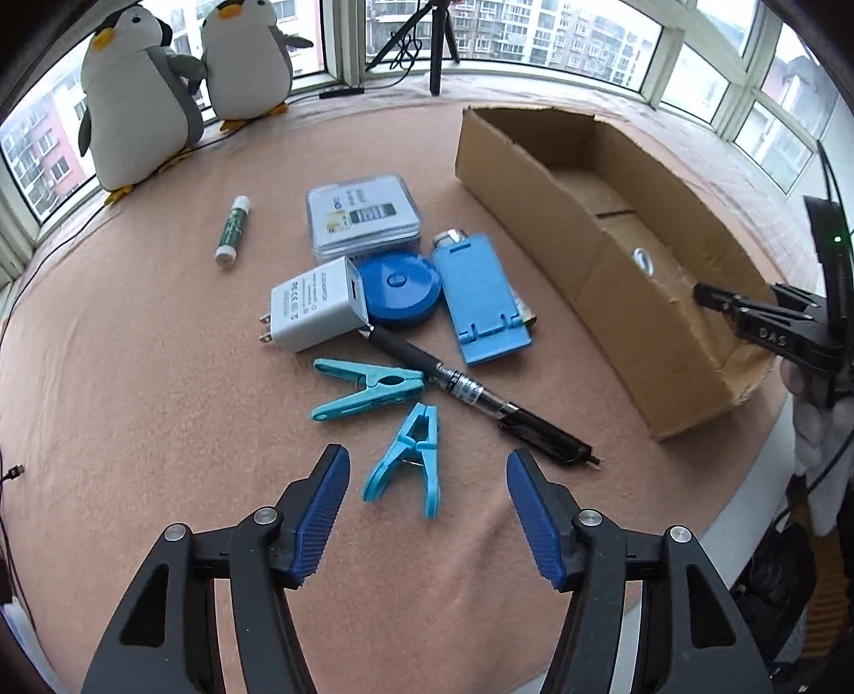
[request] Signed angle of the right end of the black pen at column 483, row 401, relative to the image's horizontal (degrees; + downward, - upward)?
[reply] 32
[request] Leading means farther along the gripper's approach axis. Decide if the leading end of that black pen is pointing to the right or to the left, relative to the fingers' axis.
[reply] To the left
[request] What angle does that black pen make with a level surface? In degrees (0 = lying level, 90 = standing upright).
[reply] 2°
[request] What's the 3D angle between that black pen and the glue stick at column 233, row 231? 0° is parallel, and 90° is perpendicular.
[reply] 48°
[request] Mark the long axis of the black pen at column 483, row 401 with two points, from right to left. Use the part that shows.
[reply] column 596, row 470 and column 370, row 331
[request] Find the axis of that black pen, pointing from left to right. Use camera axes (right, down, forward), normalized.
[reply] [0.84, 0.51, -0.19]
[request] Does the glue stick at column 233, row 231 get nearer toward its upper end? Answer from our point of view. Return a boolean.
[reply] False
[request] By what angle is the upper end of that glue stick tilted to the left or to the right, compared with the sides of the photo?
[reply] To the right by 18°
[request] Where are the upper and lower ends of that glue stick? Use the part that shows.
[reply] column 246, row 196 and column 222, row 267
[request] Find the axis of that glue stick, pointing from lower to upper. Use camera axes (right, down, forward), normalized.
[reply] [-0.16, -0.87, 0.46]
